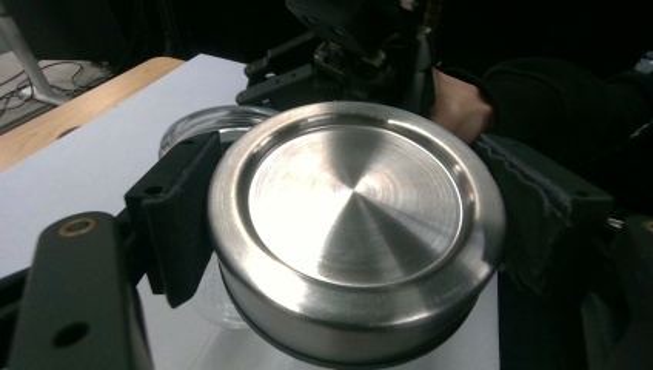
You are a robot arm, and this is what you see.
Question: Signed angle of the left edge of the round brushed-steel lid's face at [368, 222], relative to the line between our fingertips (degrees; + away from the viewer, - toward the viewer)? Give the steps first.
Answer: Normal (right, down, forward): (-0.02, -0.66, -0.75)
Line between the fingertips: (1.00, 0.00, 0.00)
Result: 1

